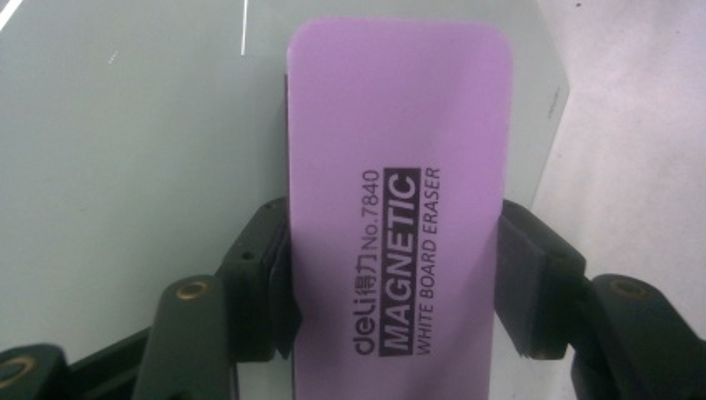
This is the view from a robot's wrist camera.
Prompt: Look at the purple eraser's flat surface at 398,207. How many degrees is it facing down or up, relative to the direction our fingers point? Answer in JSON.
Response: {"direction": "up", "degrees": 10}

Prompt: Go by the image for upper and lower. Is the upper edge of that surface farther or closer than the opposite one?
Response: Closer.

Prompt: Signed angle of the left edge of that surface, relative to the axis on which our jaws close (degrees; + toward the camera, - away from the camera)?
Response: 4

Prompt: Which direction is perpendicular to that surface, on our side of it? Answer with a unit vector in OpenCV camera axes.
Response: (0.07, 0.12, -0.99)

